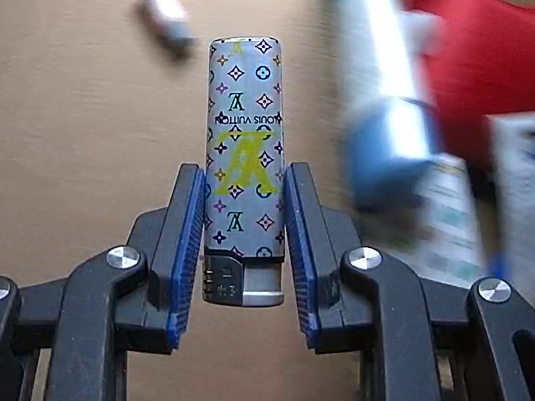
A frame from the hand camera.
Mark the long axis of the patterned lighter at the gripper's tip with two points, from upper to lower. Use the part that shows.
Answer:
<245, 36> and <241, 307>
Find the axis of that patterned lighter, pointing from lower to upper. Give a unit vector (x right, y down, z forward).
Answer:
[0.00, -1.00, 0.06]
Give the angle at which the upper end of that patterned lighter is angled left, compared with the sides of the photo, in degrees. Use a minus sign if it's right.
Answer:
-1
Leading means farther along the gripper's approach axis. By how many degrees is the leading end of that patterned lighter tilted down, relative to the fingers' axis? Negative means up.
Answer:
-53
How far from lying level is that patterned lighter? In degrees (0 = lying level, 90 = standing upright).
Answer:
11°.
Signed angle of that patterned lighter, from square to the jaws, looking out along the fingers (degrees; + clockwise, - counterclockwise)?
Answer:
1
